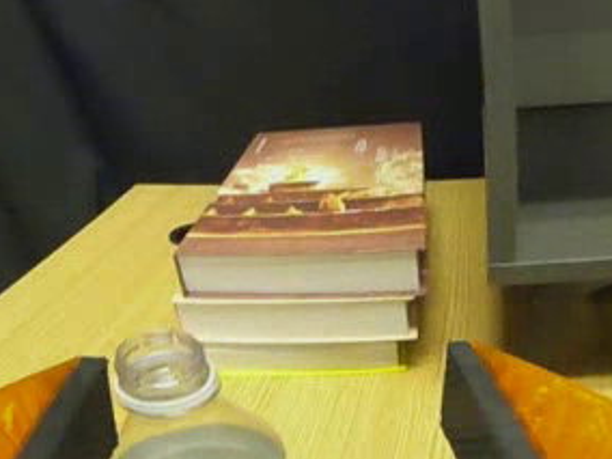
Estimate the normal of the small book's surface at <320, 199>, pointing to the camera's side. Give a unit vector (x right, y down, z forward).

[-0.19, -0.84, -0.51]

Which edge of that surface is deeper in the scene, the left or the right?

the left edge

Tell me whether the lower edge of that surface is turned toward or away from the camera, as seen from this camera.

toward the camera

